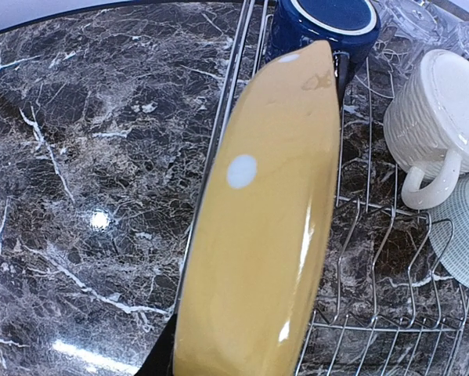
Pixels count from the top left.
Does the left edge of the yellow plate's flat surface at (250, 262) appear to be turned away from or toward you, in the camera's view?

away

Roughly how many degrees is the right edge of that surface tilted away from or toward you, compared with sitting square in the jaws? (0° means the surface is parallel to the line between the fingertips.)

25 deg toward

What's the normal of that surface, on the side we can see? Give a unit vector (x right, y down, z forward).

(-0.36, -0.26, -0.90)

